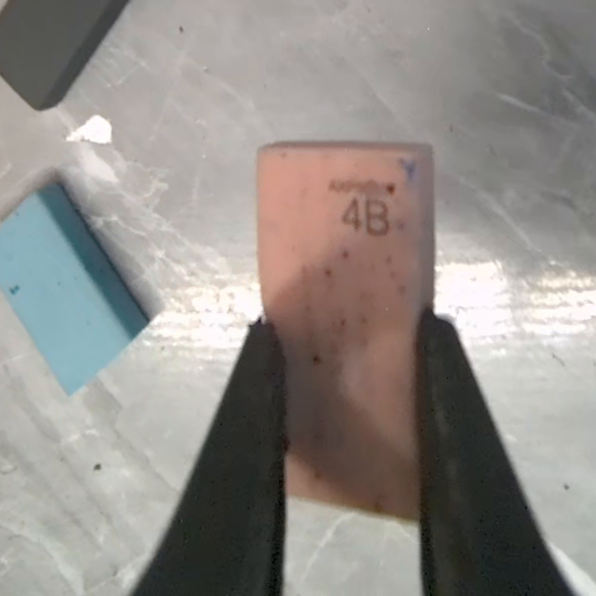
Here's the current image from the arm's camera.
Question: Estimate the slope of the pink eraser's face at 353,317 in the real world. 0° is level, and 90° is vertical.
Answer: 7 deg.

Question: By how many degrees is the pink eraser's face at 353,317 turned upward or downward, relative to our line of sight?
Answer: Down by 18 deg.

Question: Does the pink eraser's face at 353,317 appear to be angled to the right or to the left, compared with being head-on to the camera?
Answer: Left.

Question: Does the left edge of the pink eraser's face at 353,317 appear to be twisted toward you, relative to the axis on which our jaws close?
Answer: No.

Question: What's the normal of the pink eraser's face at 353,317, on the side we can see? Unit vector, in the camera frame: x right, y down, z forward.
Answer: (-0.30, 0.28, -0.91)

